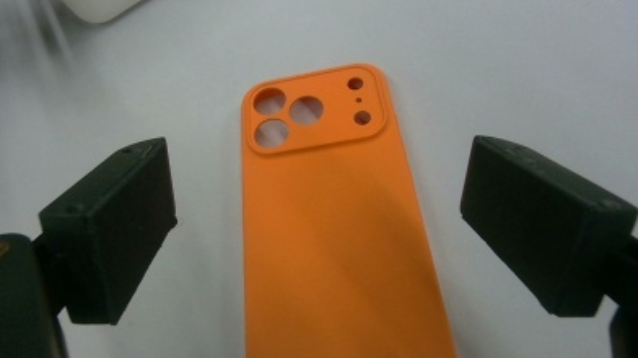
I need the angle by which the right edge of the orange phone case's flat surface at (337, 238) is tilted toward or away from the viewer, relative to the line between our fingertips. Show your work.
Normal (right, down, forward): [-0.14, -0.40, -0.90]
Line between the fingertips: [1.00, 0.00, 0.08]
Result: 13 degrees toward
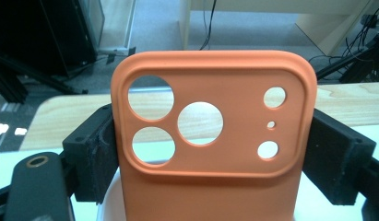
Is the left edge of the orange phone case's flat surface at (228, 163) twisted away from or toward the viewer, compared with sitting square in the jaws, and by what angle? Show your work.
Normal (right, down, forward): [-0.02, 0.24, -0.97]
Line between the fingertips: [1.00, 0.01, 0.03]
Result: 3 degrees away
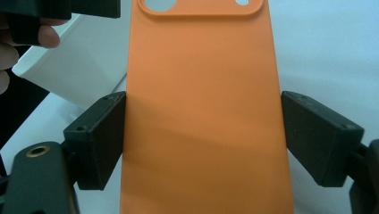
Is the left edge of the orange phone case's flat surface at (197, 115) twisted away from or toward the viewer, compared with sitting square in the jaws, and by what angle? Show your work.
Normal (right, down, forward): [-0.02, -0.18, -0.98]
Line between the fingertips: [1.00, 0.01, 0.01]
Result: 2 degrees away
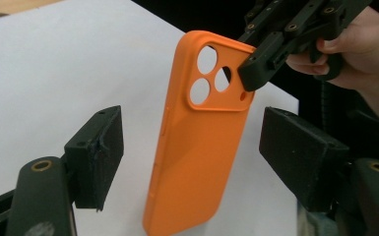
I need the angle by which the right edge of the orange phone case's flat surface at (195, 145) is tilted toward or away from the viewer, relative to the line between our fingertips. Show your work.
Normal (right, down, forward): [0.59, 0.34, -0.73]
Line between the fingertips: [1.00, 0.01, 0.09]
Result: 32 degrees away
